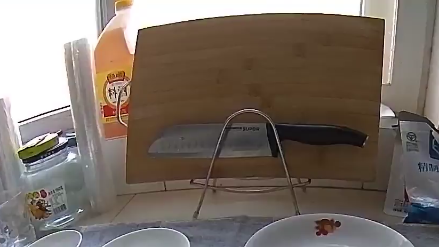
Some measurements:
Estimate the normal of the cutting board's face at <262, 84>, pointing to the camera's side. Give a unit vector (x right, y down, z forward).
x=-0.25, y=-0.18, z=-0.95
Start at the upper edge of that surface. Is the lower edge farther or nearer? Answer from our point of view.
Nearer.
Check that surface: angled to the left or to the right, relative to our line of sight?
Left.
